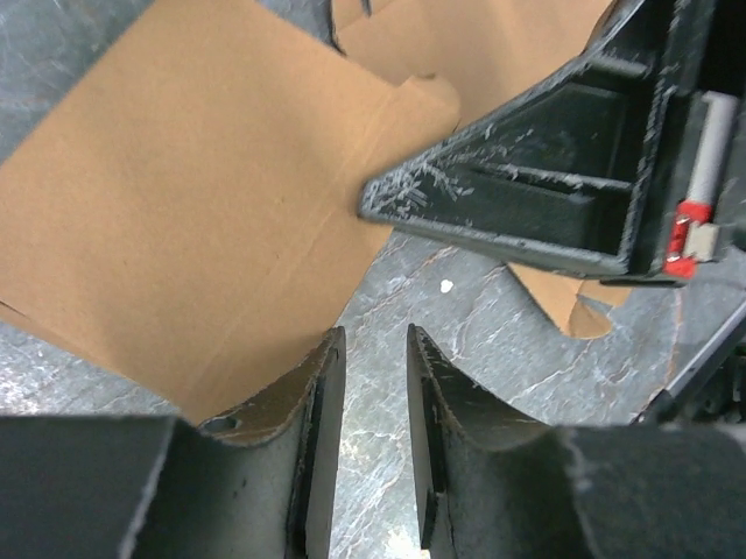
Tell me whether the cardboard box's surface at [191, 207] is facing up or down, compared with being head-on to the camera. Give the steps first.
Normal (right, down, forward): x=0.25, y=-0.22, z=-0.95
Result: up
